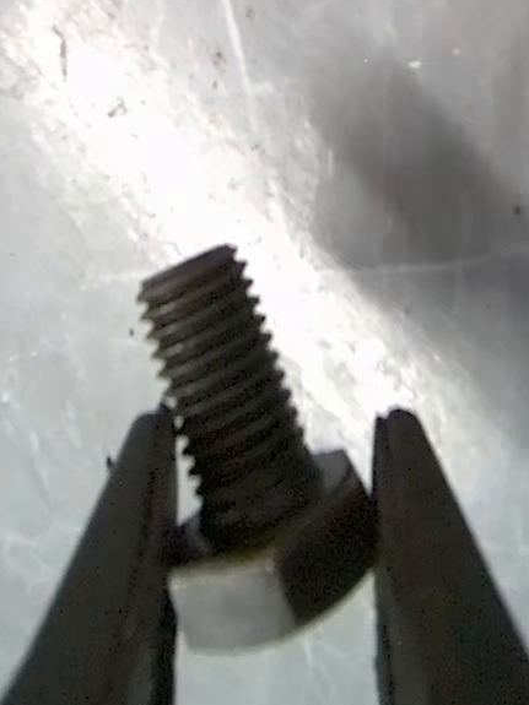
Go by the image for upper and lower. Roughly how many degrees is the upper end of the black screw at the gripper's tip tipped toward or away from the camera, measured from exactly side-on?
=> 3 deg away
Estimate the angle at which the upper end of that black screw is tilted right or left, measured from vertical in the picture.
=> 17 deg left
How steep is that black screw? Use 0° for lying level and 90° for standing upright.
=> 23 deg
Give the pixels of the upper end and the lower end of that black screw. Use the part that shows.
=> (187, 259) and (271, 534)
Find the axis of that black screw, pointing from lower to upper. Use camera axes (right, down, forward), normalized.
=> x=-0.36, y=-0.93, z=0.07
